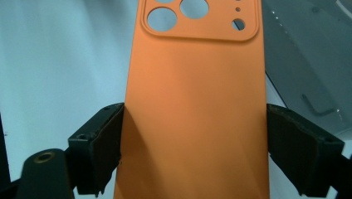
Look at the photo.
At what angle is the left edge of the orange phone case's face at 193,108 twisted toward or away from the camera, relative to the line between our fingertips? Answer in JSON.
{"direction": "none", "degrees": 0}

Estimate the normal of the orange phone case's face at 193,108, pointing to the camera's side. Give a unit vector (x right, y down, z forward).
(0.00, -0.12, -0.99)

